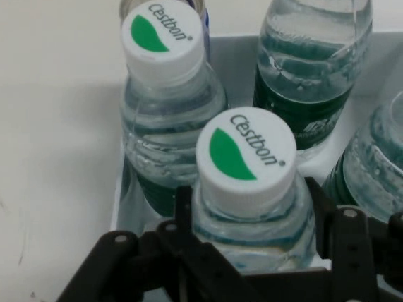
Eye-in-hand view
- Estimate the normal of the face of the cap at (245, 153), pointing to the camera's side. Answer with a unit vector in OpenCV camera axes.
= (-0.10, -0.57, -0.81)
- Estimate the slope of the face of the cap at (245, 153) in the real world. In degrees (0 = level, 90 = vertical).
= 9 degrees
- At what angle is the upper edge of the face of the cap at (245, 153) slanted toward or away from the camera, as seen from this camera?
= away from the camera by 34 degrees
